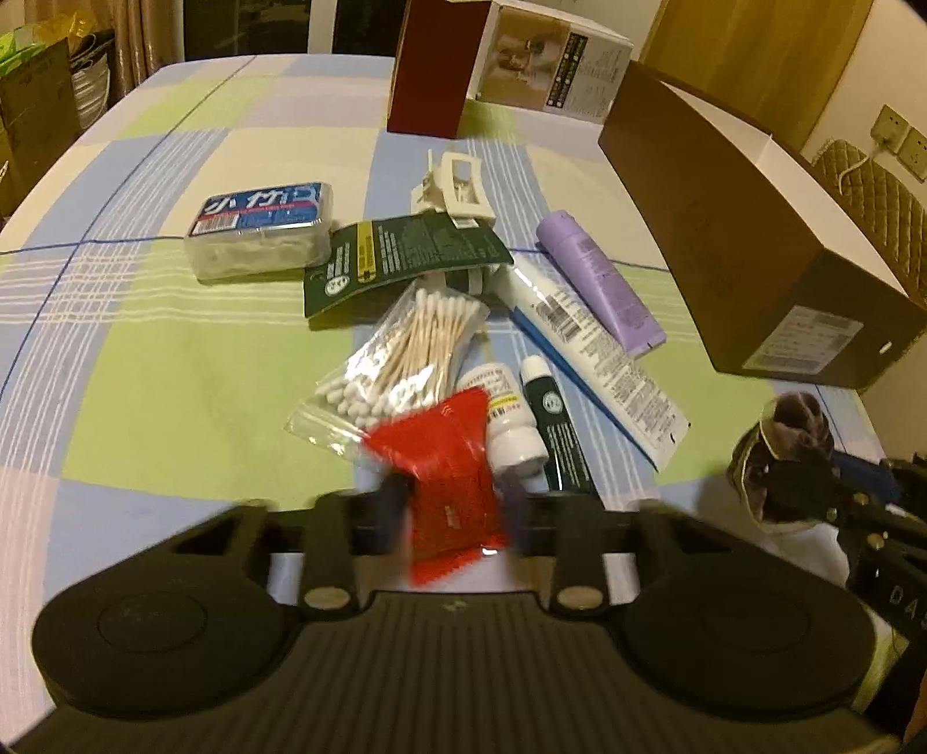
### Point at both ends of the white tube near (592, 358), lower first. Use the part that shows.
(679, 453) and (500, 267)

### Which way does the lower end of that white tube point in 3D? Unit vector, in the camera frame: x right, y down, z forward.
[0.68, 0.72, -0.15]

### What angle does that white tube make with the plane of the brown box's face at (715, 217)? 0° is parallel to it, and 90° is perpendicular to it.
44 degrees

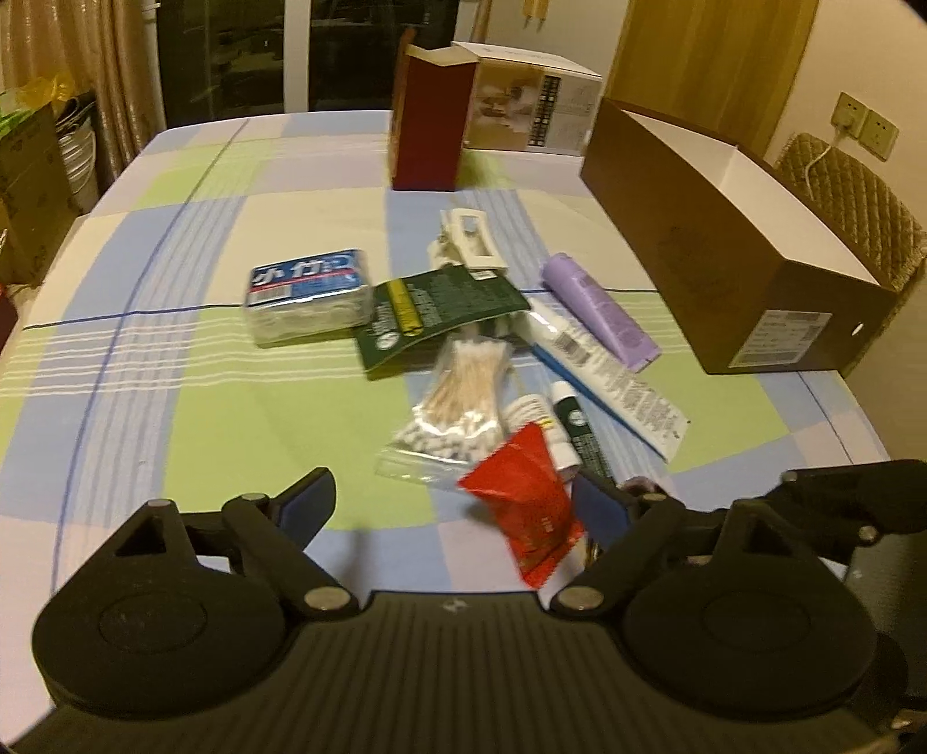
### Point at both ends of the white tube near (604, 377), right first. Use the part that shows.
(682, 446) and (523, 311)

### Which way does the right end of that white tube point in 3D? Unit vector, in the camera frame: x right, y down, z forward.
[0.75, 0.64, -0.19]

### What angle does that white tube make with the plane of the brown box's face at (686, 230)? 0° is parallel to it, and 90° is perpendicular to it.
43 degrees

